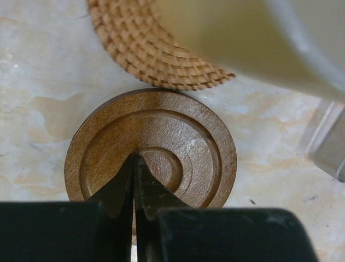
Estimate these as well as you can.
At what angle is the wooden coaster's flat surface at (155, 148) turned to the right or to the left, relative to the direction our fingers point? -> right by 4 degrees
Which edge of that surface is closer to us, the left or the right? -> left
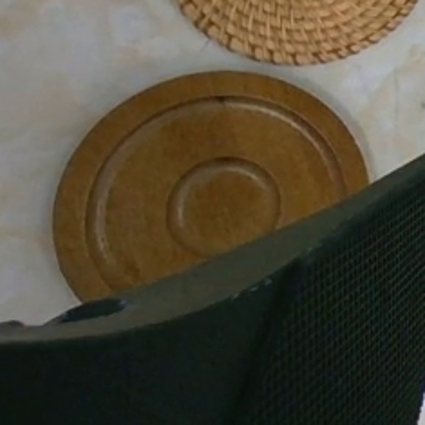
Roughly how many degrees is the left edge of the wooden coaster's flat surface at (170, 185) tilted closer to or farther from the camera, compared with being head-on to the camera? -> farther by 5 degrees
